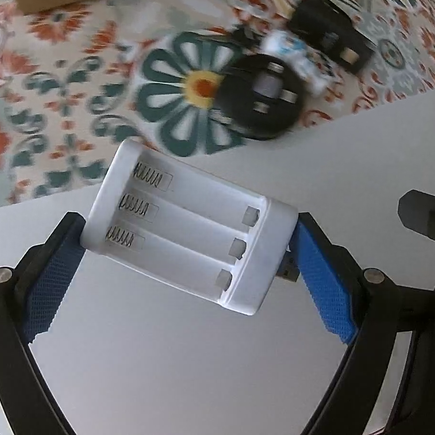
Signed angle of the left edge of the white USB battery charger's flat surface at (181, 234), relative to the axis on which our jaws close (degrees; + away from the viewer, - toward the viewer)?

0

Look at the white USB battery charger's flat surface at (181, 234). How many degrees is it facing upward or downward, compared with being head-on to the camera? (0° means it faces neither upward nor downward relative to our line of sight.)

downward by 4 degrees

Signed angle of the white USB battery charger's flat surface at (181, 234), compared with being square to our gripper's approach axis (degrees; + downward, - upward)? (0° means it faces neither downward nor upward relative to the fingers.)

-30

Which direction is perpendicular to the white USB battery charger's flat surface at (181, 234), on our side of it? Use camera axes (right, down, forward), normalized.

(0.11, 0.02, -0.99)

